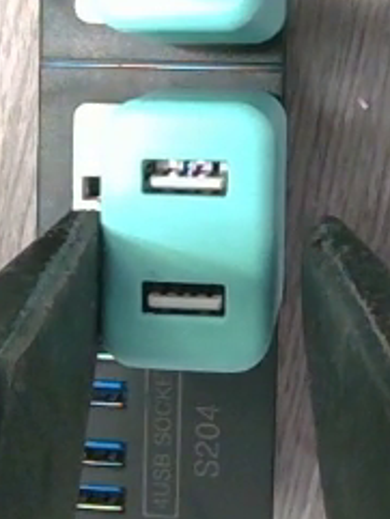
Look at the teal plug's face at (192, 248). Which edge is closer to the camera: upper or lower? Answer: upper
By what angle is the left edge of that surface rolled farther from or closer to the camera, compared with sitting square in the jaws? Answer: farther by 6°
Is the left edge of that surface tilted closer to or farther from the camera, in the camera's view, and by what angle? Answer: farther by 7°
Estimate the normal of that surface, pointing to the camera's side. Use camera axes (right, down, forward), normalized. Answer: x=-0.12, y=0.22, z=-0.97
